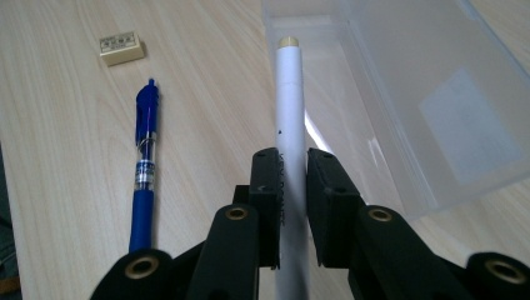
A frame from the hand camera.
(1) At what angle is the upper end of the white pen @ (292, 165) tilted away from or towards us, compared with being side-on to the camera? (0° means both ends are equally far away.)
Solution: 22 deg away from us
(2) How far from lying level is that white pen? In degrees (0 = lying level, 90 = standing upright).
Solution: 8 deg
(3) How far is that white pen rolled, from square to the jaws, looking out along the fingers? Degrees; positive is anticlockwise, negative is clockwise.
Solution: 0
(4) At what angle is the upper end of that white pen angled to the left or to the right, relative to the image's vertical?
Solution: 2 deg to the left
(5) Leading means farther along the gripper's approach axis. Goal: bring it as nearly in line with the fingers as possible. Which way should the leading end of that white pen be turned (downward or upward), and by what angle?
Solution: turn it 52 deg downward
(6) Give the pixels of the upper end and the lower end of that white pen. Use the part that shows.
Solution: (287, 36) and (296, 299)
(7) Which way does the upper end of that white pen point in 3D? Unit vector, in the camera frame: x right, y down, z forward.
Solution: (0.00, -0.93, 0.36)
